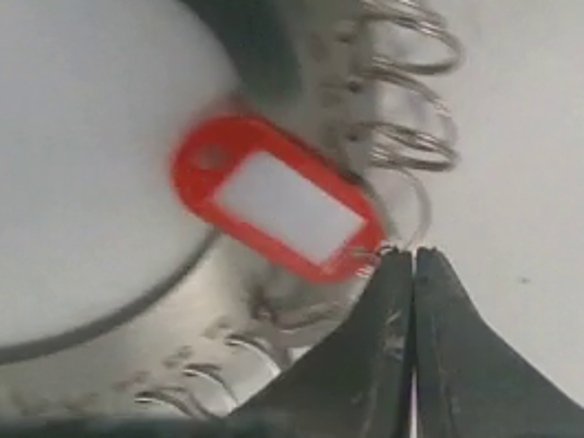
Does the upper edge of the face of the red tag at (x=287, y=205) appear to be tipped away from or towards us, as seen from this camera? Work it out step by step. Normal (right, down, forward): x=0.31, y=0.55, z=-0.78
Result: towards
